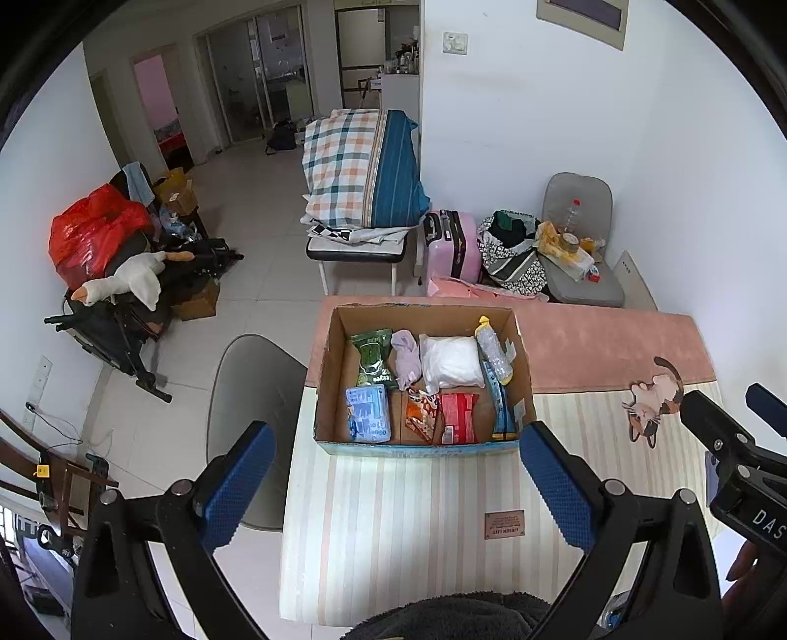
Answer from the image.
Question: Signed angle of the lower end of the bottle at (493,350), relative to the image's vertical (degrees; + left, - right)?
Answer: -26

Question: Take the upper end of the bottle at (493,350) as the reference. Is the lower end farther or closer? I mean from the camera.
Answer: Closer.

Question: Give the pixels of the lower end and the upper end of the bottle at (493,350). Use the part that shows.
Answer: (508,383) and (477,318)

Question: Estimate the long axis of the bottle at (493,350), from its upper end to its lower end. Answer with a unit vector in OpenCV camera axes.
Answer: (0.29, 0.80, -0.52)

